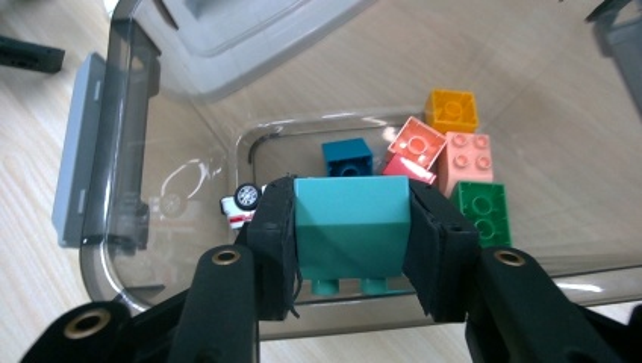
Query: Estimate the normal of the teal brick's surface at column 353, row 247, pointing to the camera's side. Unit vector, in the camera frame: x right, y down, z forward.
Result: x=0.00, y=0.37, z=-0.93
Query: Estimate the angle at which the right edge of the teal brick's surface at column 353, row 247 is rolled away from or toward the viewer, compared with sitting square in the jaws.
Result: 0°
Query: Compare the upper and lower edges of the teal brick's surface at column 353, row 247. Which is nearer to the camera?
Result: upper
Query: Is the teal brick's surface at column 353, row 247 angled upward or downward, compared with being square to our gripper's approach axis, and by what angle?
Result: down by 4°
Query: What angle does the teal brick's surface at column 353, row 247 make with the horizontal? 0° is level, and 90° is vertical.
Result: 40°
